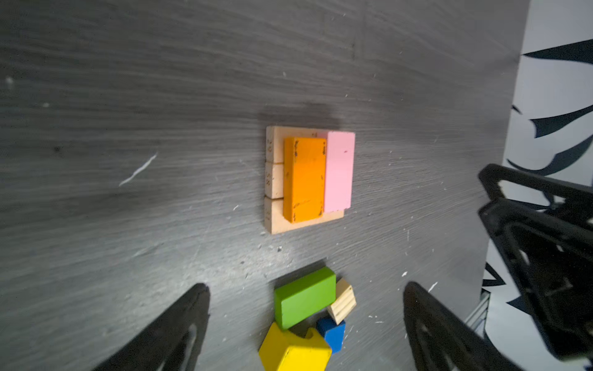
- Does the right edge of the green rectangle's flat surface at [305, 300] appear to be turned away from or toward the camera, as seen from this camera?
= away
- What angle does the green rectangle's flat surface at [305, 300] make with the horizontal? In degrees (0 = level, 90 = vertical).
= 1°
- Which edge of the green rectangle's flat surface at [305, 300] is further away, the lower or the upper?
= lower
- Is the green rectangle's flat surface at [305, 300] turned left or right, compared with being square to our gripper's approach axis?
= right
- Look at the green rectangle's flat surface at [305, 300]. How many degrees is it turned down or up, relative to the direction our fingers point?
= up by 16°
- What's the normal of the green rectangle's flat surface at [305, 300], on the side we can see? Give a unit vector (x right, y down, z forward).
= [0.51, 0.18, -0.84]
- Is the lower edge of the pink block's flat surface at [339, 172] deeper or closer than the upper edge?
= deeper
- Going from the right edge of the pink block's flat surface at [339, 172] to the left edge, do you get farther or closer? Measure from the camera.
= closer
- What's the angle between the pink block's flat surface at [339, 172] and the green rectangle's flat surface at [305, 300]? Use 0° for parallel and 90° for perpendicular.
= 1°
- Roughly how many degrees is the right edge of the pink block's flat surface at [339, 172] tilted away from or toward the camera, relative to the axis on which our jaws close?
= away by 33°
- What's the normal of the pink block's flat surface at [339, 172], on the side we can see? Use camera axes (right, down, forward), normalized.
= [0.52, 0.19, -0.83]
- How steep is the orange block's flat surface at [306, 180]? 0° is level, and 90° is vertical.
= 1°
